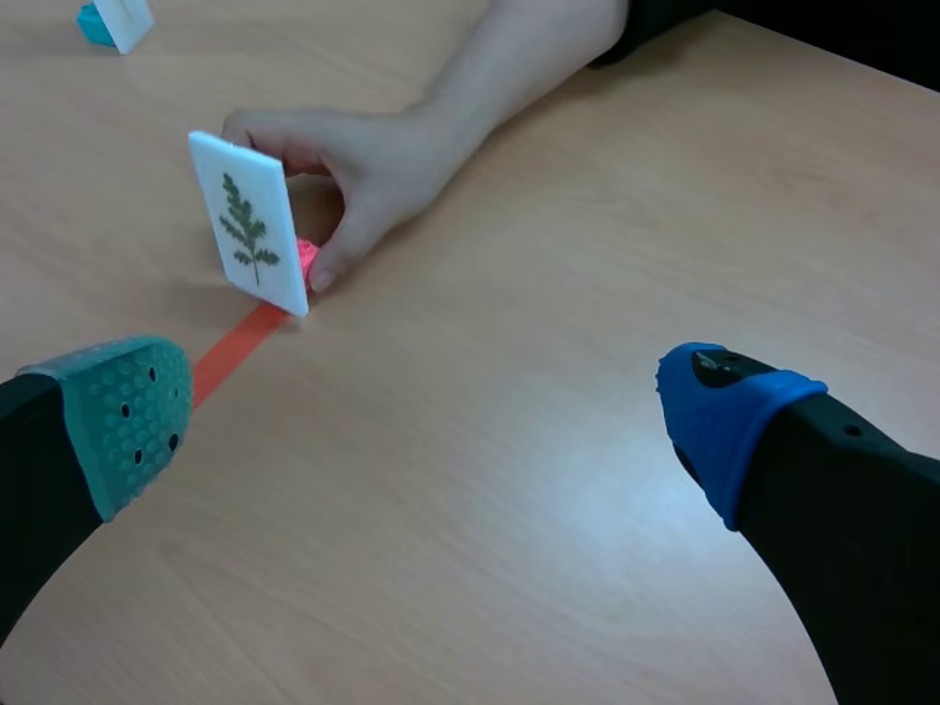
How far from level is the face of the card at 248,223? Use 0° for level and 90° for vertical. 76 deg
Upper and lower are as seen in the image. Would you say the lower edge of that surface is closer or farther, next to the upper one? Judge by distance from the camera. farther
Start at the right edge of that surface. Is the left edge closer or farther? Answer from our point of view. farther
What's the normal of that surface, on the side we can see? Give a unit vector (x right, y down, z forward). (-0.41, 0.62, -0.67)
